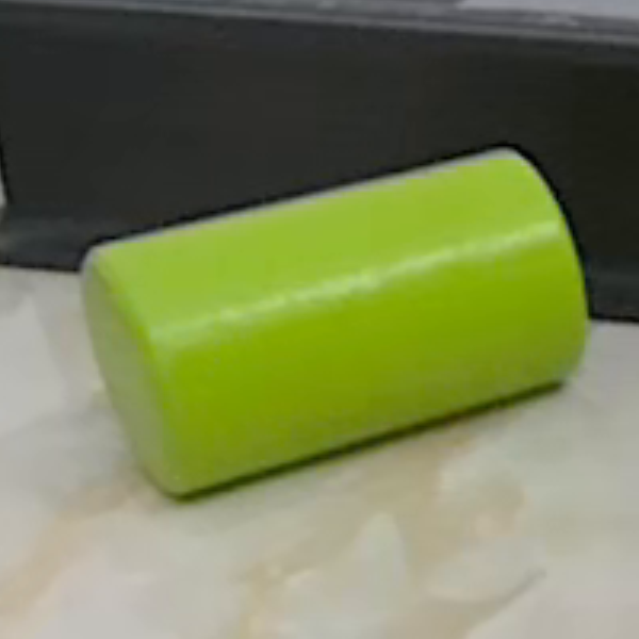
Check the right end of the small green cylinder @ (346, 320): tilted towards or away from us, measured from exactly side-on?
away

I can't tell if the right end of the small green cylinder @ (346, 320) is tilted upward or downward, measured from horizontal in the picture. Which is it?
up

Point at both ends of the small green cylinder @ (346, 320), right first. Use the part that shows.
(576, 259) and (104, 384)

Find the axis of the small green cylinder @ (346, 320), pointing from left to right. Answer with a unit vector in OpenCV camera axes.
(0.94, -0.27, 0.22)

